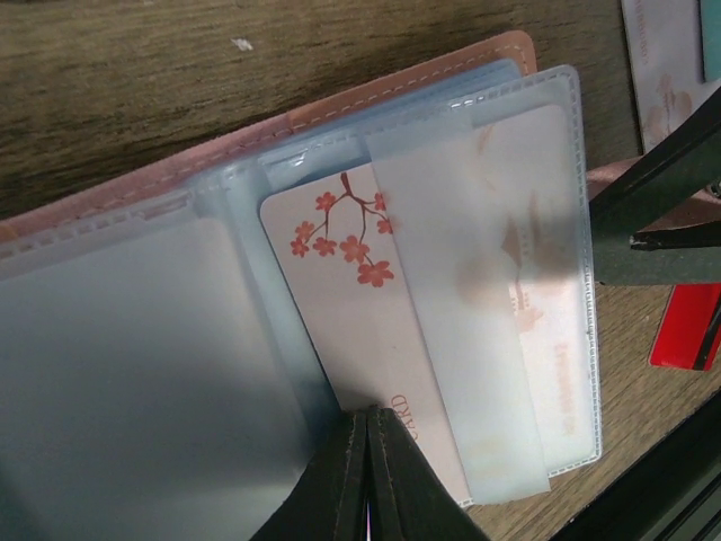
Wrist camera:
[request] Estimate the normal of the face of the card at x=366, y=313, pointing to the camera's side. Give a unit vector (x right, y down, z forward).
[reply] [0.28, 0.34, -0.90]
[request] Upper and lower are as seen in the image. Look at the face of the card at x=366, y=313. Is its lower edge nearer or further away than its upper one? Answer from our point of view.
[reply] further away
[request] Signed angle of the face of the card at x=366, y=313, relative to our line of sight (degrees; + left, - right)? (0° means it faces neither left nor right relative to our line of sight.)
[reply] -19
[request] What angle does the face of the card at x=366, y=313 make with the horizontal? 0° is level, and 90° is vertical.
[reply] 13 degrees
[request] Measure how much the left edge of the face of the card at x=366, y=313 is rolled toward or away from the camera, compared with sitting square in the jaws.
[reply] toward the camera by 17 degrees
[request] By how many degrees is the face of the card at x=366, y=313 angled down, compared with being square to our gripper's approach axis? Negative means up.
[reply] -3
